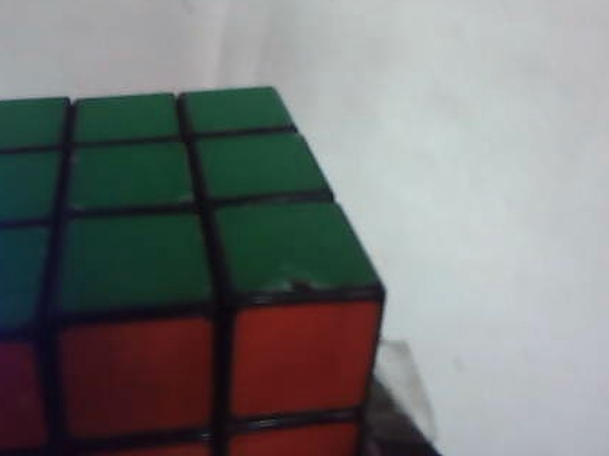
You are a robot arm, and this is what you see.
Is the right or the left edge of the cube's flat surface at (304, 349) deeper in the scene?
the right edge

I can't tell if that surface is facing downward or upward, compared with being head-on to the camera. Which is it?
downward

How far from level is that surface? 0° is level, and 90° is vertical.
15°

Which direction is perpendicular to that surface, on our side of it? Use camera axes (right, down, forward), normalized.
x=0.26, y=0.57, z=-0.78

